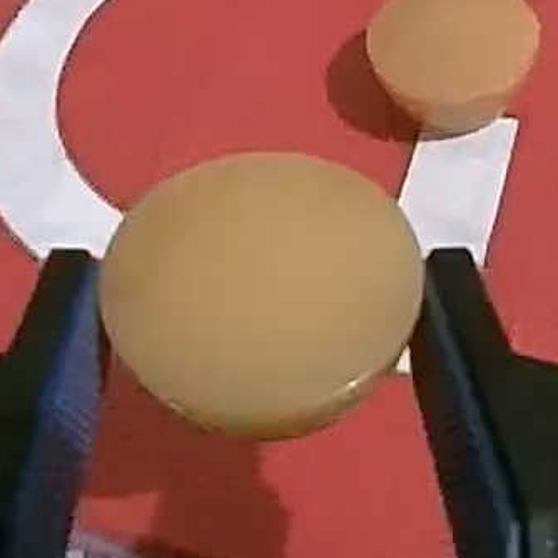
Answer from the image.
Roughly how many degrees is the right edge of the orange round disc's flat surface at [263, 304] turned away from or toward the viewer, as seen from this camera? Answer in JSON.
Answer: {"direction": "toward", "degrees": 5}
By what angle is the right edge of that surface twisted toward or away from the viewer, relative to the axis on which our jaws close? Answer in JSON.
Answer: {"direction": "toward", "degrees": 5}
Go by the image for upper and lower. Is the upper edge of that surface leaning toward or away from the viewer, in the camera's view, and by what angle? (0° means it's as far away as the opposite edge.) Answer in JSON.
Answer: {"direction": "away", "degrees": 32}
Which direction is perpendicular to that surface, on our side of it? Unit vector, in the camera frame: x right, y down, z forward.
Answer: (-0.07, -0.55, -0.83)
